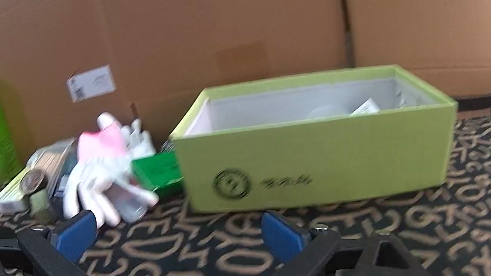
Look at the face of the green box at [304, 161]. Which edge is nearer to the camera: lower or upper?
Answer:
The upper edge
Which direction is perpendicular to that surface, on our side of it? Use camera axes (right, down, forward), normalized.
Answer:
(-0.06, 0.45, -0.89)
